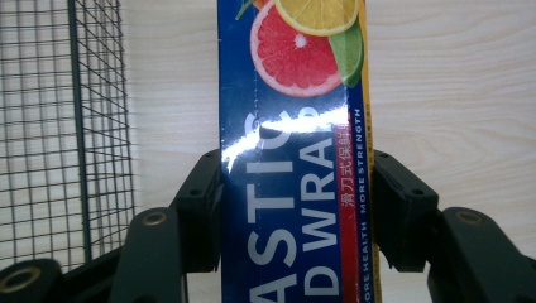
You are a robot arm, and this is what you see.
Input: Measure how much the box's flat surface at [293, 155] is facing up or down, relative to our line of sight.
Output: up by 5 degrees
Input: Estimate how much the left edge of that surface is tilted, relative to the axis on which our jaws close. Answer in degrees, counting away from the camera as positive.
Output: 1
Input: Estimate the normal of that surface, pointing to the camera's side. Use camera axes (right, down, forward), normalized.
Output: x=-0.02, y=-0.11, z=-0.99
